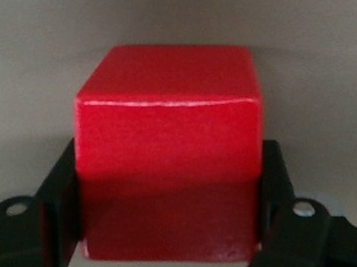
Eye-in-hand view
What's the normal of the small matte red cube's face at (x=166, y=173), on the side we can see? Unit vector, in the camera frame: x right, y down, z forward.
x=-0.04, y=0.41, z=-0.91

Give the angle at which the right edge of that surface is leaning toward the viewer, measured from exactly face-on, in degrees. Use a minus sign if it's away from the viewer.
4

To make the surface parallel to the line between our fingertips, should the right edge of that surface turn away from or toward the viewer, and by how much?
0 deg

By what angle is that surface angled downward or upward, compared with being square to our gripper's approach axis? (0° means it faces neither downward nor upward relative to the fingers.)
2 deg down

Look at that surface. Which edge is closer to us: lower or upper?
upper

